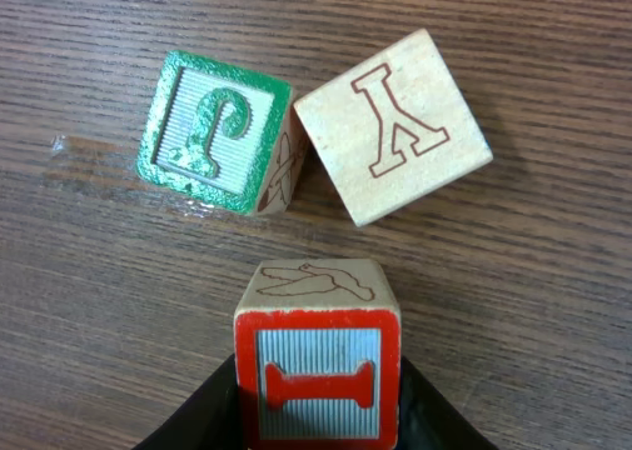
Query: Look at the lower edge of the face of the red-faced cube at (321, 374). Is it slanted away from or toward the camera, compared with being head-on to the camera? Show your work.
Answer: Normal (right, down, forward): [-0.05, 0.13, -0.99]
Result: Away from the camera.
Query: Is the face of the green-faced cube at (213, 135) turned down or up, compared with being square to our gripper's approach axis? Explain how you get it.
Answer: Normal (right, down, forward): [-0.18, 0.07, -0.98]
Fingers: [0.01, -0.42, 0.91]
Result: Up.
